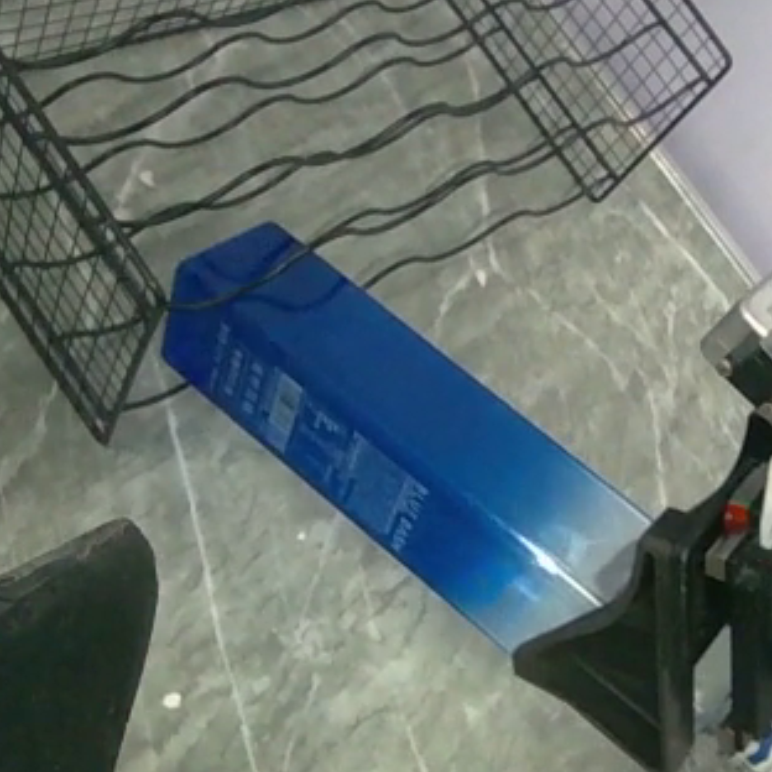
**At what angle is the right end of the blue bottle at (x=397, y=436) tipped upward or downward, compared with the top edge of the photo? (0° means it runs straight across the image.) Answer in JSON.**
{"direction": "down", "degrees": 39}

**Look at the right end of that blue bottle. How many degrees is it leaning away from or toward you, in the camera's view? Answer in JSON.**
{"direction": "toward", "degrees": 19}

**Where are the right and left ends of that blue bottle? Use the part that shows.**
(x=605, y=607) and (x=184, y=260)

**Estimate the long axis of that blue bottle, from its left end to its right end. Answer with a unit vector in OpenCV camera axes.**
[0.73, 0.59, -0.33]

